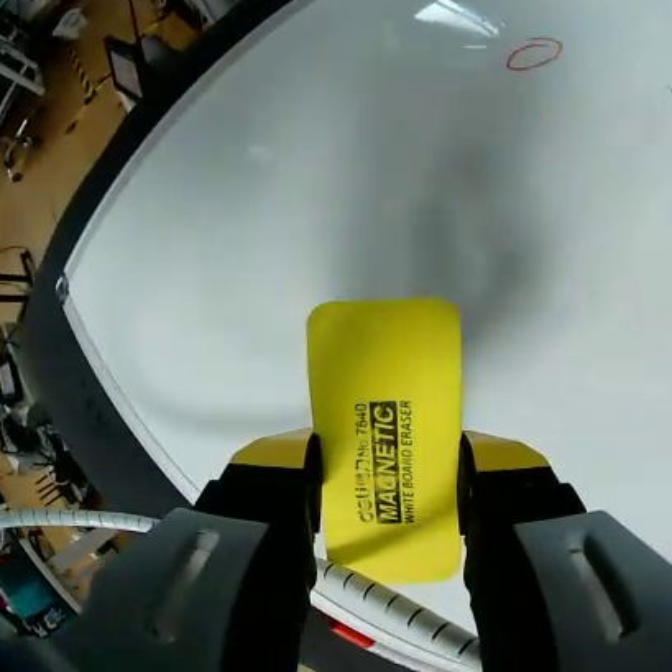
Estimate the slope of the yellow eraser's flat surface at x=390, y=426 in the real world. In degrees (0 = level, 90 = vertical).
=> 9°
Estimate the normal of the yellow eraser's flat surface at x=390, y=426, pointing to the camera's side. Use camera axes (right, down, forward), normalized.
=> (-0.18, -0.03, -0.98)
